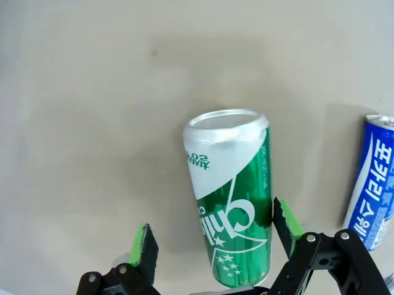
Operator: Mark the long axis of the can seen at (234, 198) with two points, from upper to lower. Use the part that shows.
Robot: (222, 110) and (243, 286)
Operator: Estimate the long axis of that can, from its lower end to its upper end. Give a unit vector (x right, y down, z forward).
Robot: (-0.18, -0.93, -0.32)
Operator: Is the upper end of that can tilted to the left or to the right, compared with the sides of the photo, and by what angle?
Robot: 7° left
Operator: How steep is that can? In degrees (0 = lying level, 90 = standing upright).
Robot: 1°
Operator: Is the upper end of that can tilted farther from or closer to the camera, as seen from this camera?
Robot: Closer
